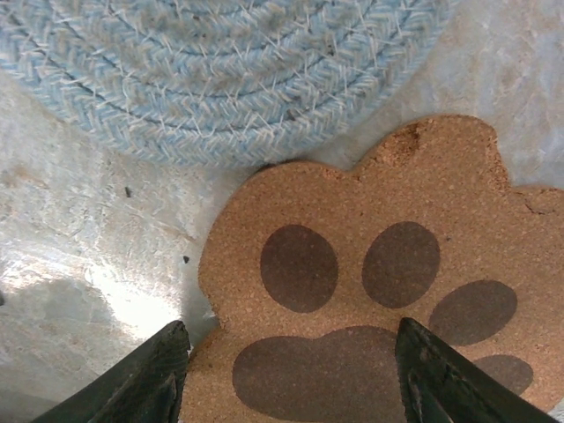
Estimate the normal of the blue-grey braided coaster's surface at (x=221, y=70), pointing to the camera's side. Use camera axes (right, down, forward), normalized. [0.02, 0.29, -0.96]
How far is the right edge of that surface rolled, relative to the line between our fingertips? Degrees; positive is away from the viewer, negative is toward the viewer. 3
